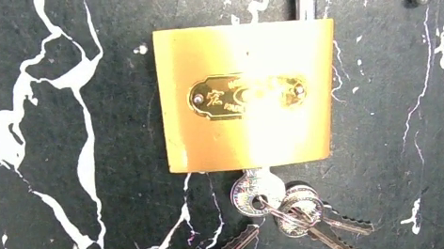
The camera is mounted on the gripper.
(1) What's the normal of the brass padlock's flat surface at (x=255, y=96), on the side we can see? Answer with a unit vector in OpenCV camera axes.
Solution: x=0.10, y=0.16, z=-0.98
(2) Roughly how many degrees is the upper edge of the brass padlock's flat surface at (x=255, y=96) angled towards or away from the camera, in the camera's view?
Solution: towards the camera by 6°
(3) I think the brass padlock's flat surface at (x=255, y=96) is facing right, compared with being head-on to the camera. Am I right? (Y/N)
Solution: Y
